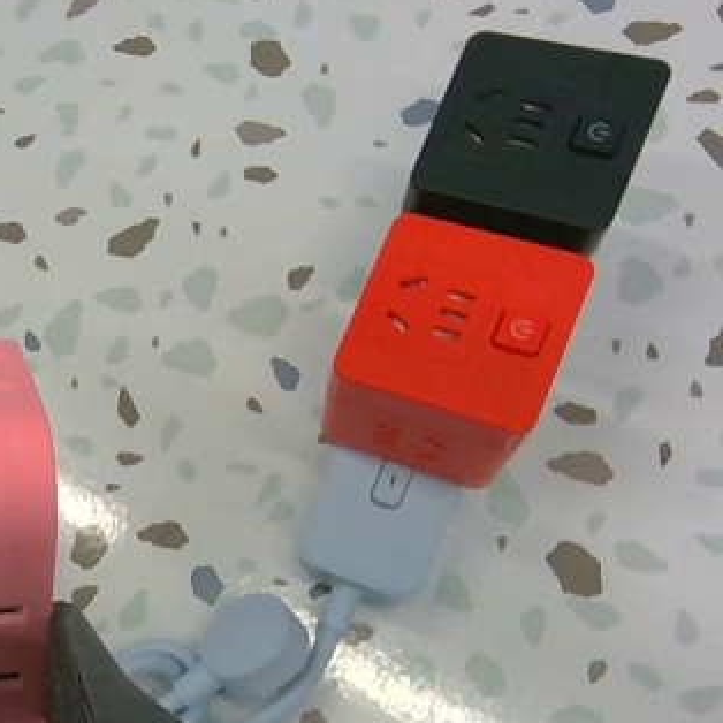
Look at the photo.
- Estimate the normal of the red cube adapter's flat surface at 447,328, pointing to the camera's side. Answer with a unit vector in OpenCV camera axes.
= [0.06, -0.40, -0.92]
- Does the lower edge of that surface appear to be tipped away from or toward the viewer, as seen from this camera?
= Toward.
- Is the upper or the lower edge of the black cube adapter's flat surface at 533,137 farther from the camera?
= Upper.
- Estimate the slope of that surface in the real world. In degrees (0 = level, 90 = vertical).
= 1 degree.
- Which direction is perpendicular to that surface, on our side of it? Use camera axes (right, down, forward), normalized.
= [0.06, -0.38, -0.93]
